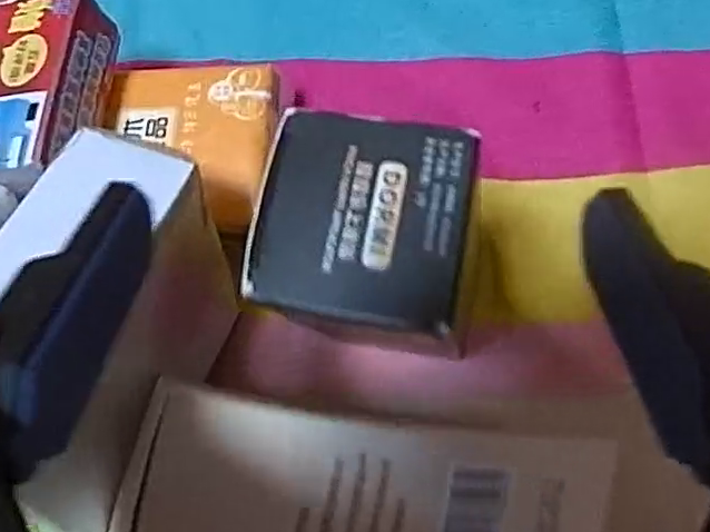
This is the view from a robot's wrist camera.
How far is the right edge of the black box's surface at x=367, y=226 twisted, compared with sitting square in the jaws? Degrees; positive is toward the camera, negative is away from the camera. 6
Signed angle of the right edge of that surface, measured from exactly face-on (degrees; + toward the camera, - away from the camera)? 7
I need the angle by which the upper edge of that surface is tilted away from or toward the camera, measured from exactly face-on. Away by 13°.
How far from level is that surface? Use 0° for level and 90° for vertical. 3°.
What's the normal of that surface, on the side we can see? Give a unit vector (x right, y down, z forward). x=-0.13, y=-0.16, z=-0.98
